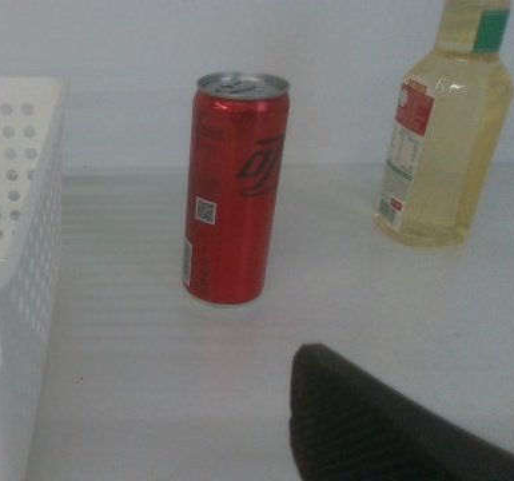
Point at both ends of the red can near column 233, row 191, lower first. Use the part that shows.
column 225, row 305 and column 241, row 72
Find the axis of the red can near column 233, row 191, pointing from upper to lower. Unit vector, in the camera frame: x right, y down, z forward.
(-0.08, 0.82, 0.57)
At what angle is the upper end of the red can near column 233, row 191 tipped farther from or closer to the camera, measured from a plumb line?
6 deg closer to the camera
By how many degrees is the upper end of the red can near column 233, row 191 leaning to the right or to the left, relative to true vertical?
1 deg to the left
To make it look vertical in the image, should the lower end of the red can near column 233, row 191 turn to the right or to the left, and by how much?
turn it 4 deg to the right
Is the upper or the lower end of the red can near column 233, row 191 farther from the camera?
the lower end
